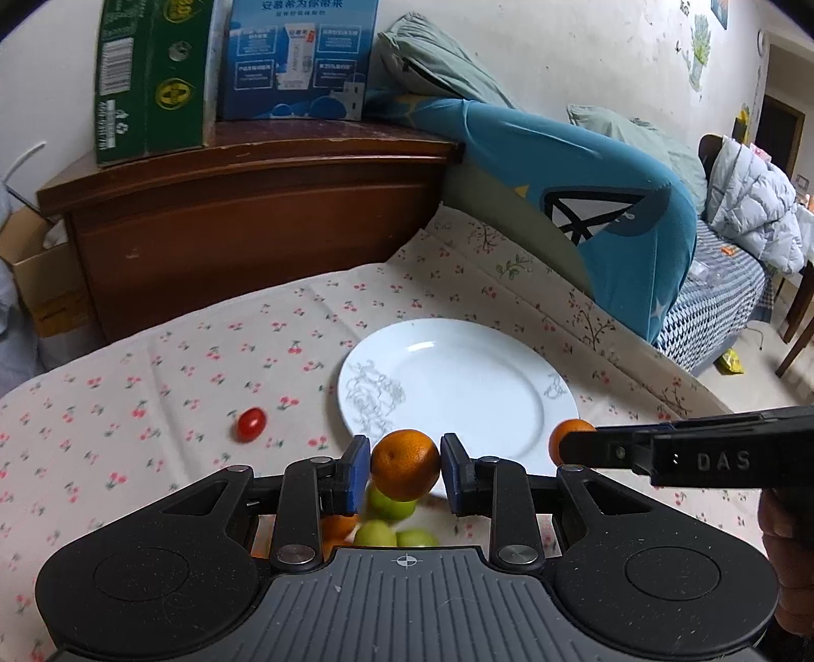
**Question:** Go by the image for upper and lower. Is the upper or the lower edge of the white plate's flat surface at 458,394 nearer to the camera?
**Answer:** Lower

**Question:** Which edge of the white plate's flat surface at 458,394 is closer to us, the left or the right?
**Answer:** Left

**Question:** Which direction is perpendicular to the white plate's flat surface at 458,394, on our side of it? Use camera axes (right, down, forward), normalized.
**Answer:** [0.12, -0.79, -0.60]

